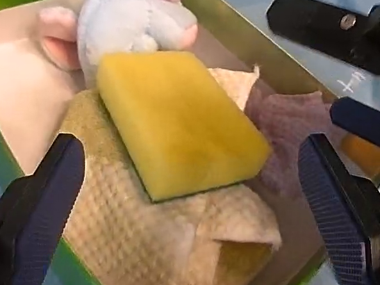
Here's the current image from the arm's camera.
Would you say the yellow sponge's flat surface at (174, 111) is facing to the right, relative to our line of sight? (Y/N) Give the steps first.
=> Normal (right, down, forward): (0.23, -0.62, -0.75)
Result: Y
